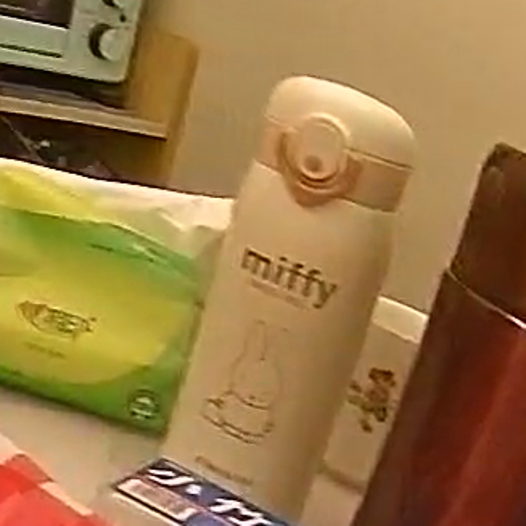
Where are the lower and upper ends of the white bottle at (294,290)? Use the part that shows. (227,491) and (350,89)
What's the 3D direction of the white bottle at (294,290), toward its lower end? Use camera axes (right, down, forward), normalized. (-0.31, 0.93, 0.21)
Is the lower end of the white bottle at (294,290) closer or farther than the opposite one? farther
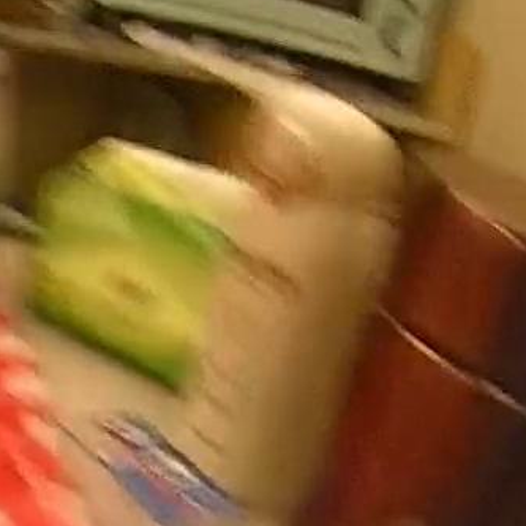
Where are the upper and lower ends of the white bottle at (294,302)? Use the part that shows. (341,95) and (232,505)
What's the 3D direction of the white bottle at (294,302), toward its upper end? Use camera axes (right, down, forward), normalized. (0.27, -0.91, -0.30)
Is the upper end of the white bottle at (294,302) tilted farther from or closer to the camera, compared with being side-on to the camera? closer
